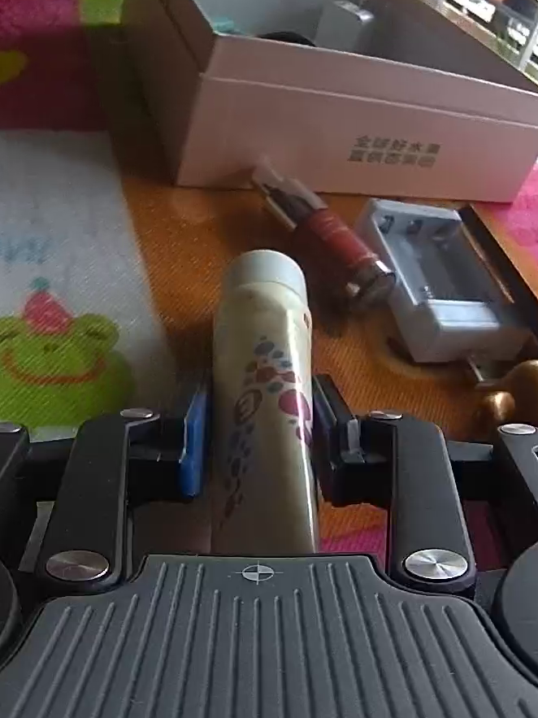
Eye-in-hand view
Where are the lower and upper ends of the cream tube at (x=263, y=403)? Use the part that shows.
(x=262, y=555) and (x=264, y=250)

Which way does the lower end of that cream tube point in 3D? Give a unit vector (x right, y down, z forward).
x=0.00, y=0.71, z=-0.71

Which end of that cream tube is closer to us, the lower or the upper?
The lower end

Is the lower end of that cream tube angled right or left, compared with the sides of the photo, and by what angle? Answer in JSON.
{"direction": "none", "degrees": 0}

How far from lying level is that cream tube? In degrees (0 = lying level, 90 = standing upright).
3°

